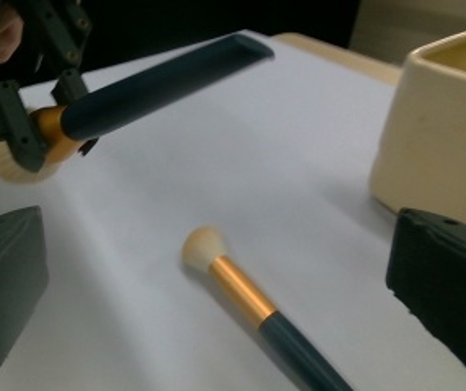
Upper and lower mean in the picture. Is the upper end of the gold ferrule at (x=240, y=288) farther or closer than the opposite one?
farther

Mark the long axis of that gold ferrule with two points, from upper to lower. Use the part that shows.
(x=214, y=259) and (x=267, y=318)

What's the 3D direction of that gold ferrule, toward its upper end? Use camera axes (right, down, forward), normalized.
(-0.64, -0.57, 0.51)

